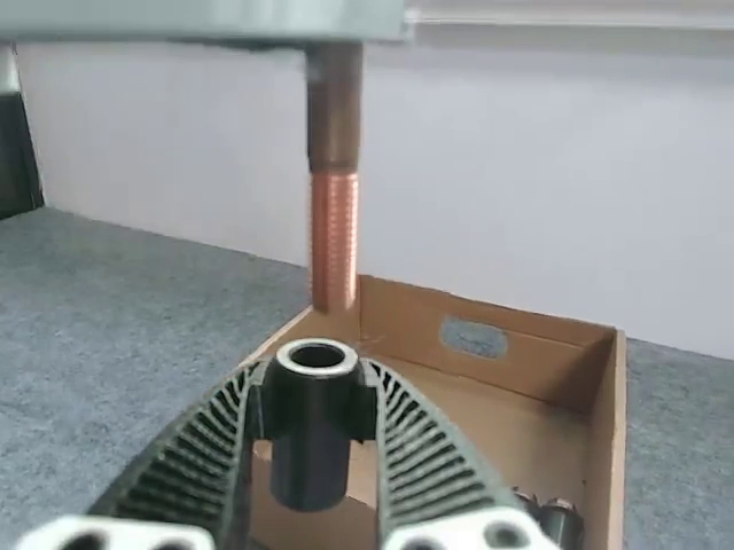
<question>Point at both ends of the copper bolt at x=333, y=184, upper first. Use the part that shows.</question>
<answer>x=335, y=42 and x=332, y=313</answer>
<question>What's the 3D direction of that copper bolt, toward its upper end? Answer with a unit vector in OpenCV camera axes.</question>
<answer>(0.04, -0.92, -0.40)</answer>
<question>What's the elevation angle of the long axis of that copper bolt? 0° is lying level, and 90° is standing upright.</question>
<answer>89°</answer>
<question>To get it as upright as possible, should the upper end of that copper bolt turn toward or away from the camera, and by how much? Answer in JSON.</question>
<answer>{"turn": "toward", "degrees": 1}</answer>
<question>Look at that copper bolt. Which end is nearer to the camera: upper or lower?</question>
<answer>the upper end</answer>
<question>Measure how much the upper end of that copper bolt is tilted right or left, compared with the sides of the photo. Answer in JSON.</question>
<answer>{"direction": "right", "degrees": 1}</answer>
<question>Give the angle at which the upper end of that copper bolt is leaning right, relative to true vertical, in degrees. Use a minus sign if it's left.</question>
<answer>0</answer>
